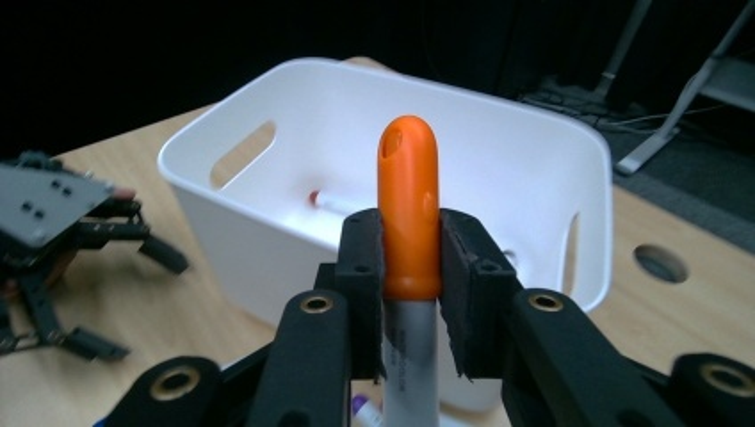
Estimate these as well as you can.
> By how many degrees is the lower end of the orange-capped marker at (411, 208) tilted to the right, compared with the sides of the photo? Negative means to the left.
1
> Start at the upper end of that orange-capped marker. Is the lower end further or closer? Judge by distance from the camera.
Closer.
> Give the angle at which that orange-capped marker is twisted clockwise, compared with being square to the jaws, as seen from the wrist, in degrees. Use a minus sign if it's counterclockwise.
0
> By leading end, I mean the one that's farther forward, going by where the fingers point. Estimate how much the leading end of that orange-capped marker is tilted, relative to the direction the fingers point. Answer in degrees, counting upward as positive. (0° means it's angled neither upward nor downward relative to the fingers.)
65
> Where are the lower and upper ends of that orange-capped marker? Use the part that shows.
(412, 299) and (410, 116)
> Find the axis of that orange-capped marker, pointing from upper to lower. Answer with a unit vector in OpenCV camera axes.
(0.00, 0.99, -0.14)
